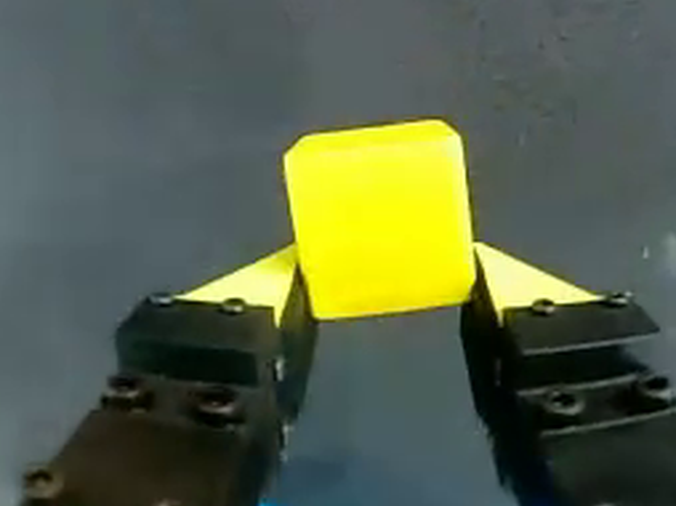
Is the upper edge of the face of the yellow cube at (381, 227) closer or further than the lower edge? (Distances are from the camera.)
closer
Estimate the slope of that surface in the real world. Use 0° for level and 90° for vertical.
5 deg
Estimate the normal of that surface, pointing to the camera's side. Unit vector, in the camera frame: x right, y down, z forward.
[-0.04, 0.37, -0.93]
